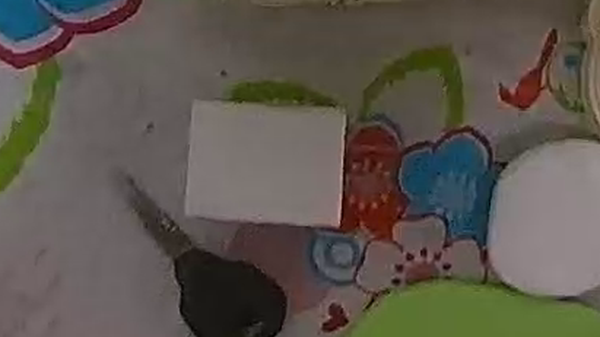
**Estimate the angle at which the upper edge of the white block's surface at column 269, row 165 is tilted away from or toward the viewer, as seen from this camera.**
0°

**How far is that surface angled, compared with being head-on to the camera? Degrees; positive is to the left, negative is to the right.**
0

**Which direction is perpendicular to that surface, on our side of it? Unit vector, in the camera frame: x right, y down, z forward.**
x=0.03, y=0.01, z=-1.00

